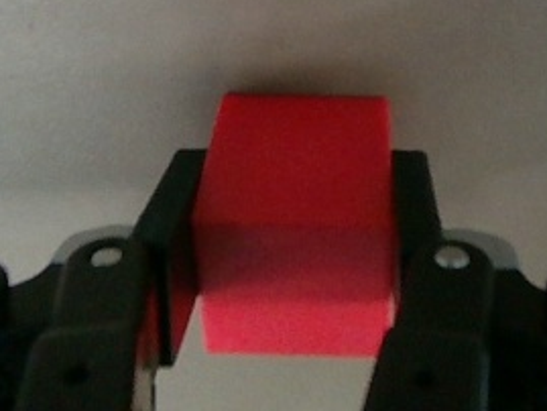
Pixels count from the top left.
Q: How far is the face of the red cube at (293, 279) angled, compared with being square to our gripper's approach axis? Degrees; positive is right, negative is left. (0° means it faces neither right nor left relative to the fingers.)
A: -2
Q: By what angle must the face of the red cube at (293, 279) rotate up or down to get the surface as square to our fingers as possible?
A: Turn it 14 degrees up.
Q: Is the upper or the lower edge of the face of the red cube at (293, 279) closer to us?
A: The upper edge.
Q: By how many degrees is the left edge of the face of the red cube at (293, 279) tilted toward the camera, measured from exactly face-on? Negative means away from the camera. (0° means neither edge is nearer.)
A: -6
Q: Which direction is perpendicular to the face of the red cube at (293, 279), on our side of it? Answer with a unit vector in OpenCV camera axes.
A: [-0.10, 0.62, -0.78]
